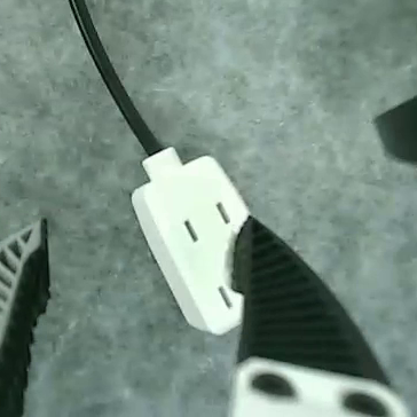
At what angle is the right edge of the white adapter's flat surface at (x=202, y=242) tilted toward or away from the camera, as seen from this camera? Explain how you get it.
Normal (right, down, forward): [0.36, -0.07, -0.93]
Result: Away by 21°
